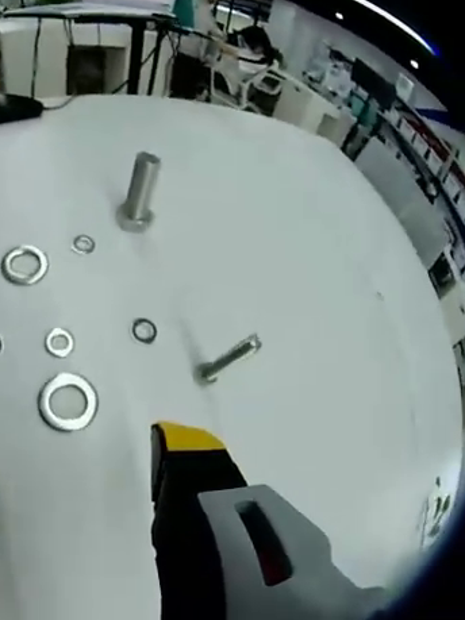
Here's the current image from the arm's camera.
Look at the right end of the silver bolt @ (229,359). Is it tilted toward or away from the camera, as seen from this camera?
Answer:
toward
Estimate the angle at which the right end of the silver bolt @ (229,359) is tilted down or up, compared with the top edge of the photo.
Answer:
33° up
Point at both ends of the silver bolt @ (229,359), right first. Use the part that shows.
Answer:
(259,338) and (198,378)
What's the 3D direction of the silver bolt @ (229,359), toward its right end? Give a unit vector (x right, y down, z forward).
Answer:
(0.53, -0.47, -0.71)
